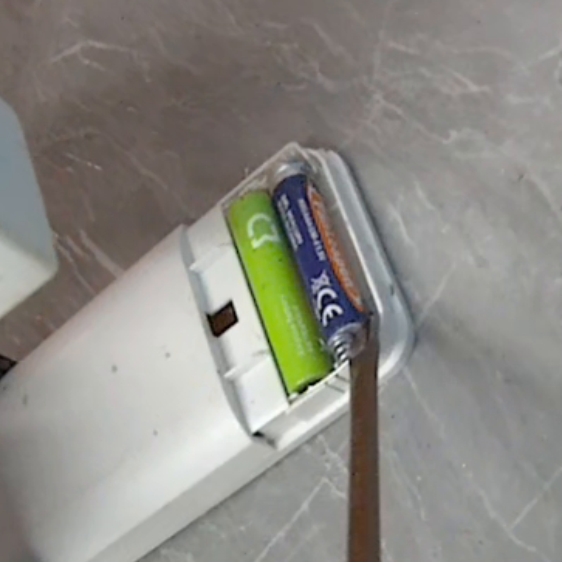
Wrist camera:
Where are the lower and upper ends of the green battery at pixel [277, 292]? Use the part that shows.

[311, 387] and [243, 196]

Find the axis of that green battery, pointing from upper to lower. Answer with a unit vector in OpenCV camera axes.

[0.32, 0.84, -0.43]

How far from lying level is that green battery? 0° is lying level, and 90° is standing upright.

10°

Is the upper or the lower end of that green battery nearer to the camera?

the lower end

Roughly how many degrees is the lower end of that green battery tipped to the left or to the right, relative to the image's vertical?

20° to the right

